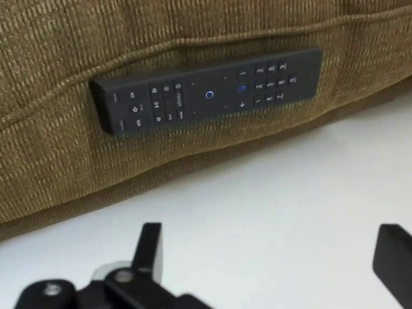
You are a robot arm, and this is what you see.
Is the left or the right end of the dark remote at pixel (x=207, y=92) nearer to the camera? Left.
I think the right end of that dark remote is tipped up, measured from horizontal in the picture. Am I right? Yes.
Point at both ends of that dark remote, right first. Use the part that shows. (x=323, y=70) and (x=97, y=112)
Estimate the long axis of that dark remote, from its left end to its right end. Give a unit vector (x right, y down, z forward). (0.95, -0.20, 0.22)
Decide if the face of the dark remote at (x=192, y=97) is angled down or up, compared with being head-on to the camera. Down.
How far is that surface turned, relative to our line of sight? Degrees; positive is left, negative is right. -17
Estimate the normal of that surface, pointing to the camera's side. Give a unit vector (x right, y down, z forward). (0.30, 0.47, -0.83)
